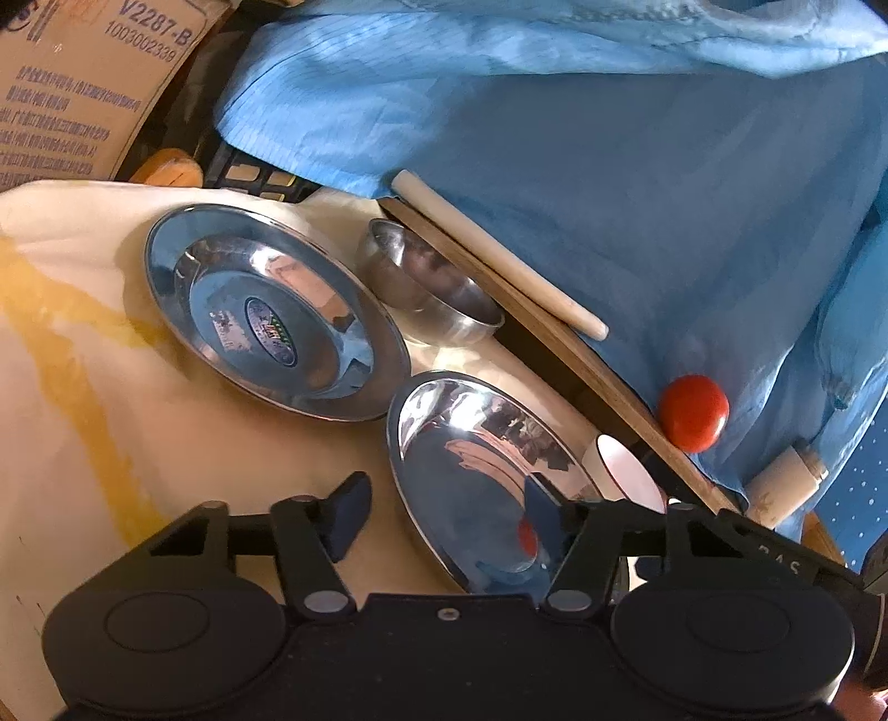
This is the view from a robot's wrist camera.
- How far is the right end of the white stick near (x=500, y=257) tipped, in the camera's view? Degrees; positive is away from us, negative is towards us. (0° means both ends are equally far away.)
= 9
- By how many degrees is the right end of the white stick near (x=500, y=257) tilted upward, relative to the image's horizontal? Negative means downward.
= -38
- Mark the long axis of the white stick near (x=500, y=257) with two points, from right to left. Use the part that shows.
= (x=601, y=342) and (x=393, y=179)
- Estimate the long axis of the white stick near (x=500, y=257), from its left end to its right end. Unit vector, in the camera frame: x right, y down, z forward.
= [0.80, 0.57, 0.18]
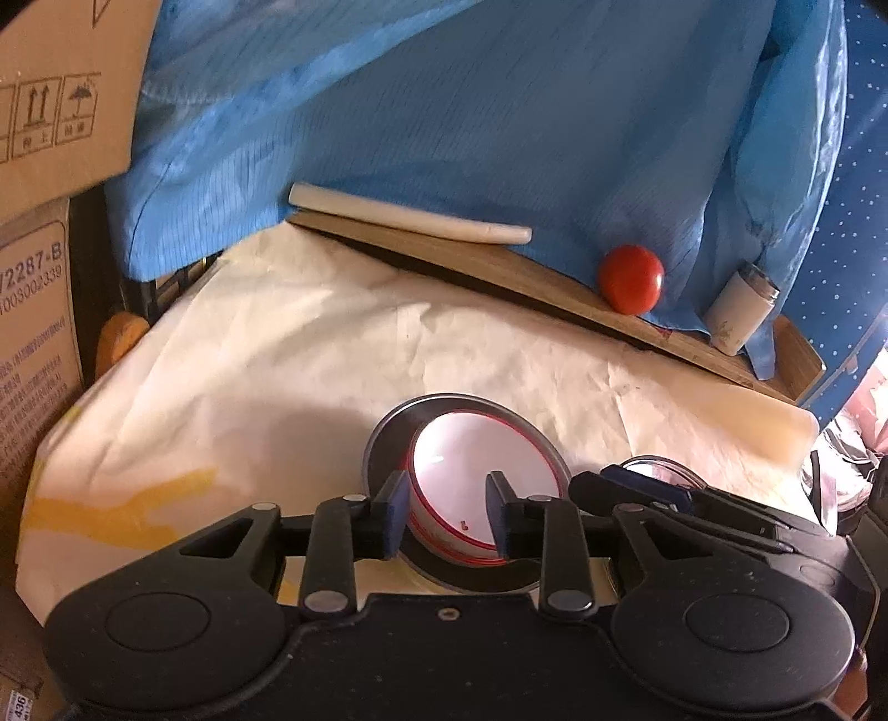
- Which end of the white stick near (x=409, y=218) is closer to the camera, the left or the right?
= the left end
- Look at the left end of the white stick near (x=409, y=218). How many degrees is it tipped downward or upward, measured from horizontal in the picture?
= 11° upward
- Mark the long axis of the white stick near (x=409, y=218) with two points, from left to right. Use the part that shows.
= (x=288, y=198) and (x=528, y=246)
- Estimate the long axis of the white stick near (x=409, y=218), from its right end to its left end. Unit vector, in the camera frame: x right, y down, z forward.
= [-0.94, -0.12, -0.32]
